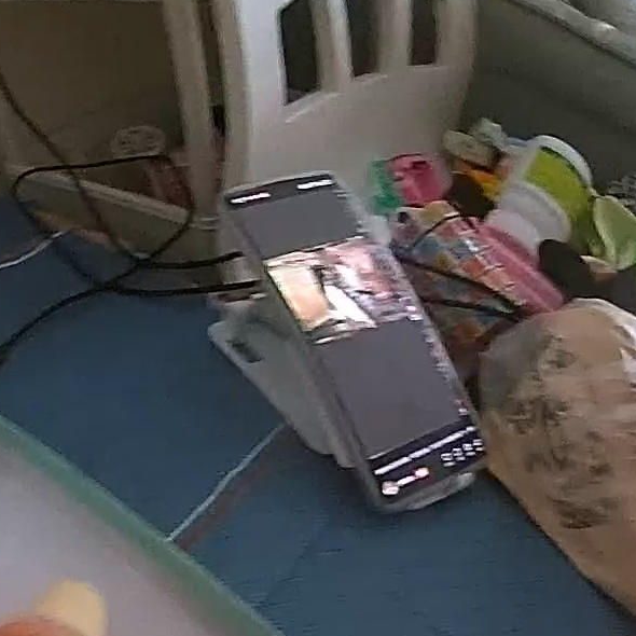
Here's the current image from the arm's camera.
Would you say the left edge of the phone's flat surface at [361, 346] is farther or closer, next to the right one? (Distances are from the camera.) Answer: closer
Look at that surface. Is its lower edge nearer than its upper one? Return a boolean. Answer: true
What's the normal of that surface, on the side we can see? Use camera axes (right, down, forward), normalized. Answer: [0.40, -0.42, -0.81]
